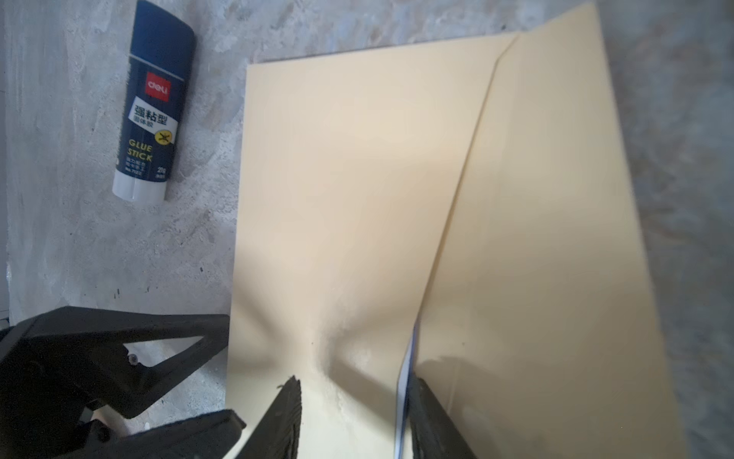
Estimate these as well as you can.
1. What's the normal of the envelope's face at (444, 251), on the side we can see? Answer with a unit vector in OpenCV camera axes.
x=-0.41, y=0.00, z=-0.91
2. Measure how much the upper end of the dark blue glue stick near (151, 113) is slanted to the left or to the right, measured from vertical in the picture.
10° to the right
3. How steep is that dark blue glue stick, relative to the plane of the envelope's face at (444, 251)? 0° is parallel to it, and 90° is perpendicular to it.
0°
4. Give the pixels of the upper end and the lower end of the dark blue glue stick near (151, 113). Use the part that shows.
(168, 12) and (136, 202)
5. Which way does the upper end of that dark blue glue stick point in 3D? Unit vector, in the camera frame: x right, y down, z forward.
x=0.40, y=-0.90, z=-0.18
